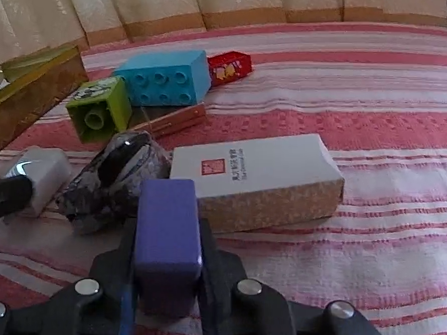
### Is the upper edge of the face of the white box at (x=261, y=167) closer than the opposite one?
no

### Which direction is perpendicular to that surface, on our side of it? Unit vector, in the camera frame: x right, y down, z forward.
[-0.10, -0.80, -0.59]

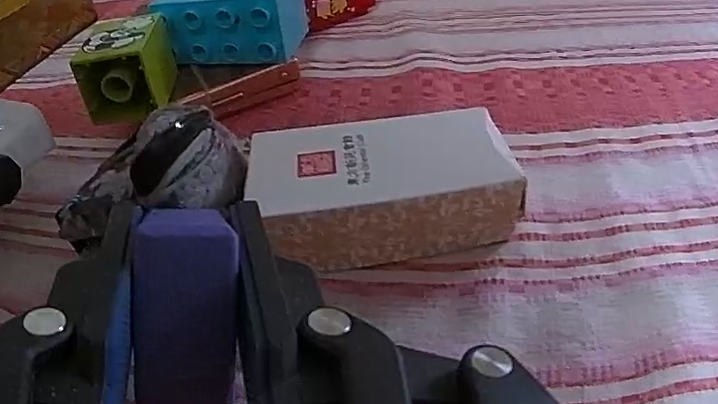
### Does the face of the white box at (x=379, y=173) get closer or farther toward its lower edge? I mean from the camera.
closer

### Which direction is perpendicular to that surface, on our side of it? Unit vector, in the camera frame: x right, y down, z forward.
[-0.06, -0.76, -0.65]

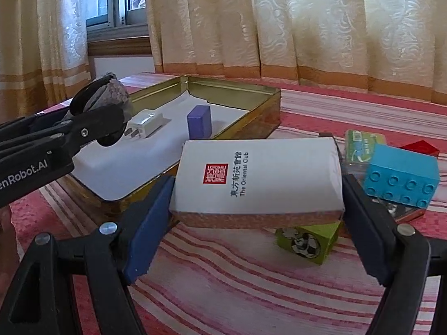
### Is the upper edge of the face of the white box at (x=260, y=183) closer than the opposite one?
no

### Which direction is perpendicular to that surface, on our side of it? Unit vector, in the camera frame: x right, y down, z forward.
[-0.24, -0.50, -0.83]

